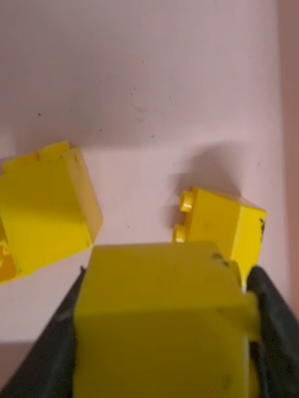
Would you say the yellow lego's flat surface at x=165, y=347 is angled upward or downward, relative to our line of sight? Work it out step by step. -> Normal (right, down, forward): (0.01, 0.27, -0.96)
Result: Down
